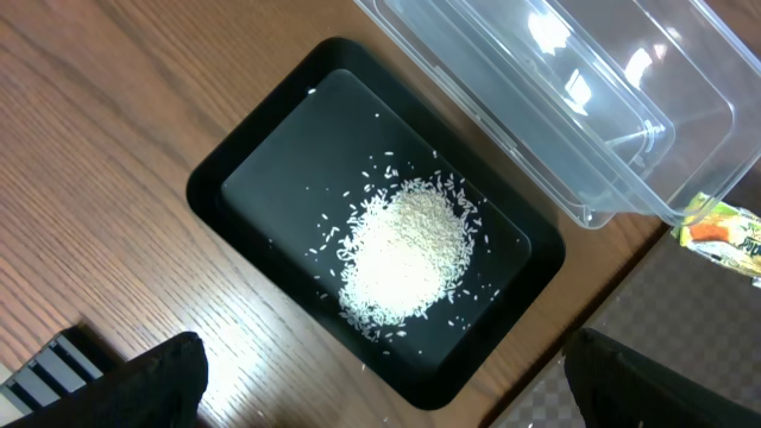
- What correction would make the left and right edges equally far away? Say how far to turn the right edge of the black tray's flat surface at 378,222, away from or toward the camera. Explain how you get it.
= Normal (right, down, forward): (0.09, -0.05, -0.99)
Result: Turn it 5° toward the camera
